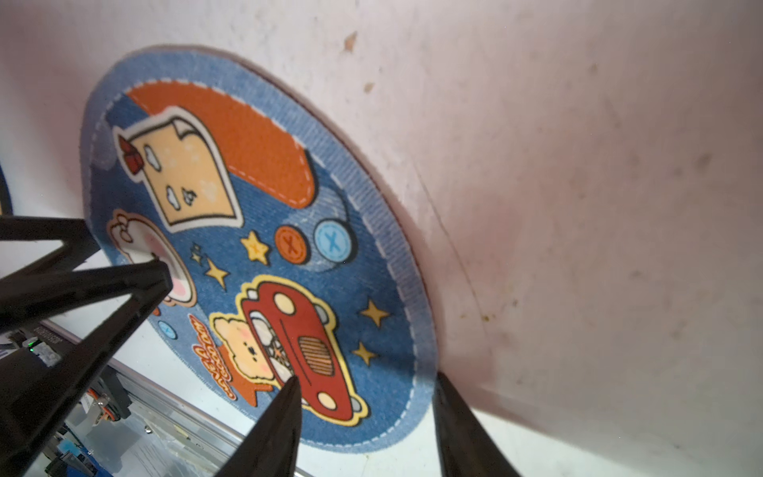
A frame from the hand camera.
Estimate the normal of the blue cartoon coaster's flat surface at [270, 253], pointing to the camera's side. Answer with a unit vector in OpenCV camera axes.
[-0.35, 0.43, -0.83]
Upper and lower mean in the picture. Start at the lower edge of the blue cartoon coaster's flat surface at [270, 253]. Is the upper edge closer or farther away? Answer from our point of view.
closer
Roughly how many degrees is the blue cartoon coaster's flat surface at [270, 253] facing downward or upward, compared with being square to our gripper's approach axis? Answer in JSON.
{"direction": "down", "degrees": 1}
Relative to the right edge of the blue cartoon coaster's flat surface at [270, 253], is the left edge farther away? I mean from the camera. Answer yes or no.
yes
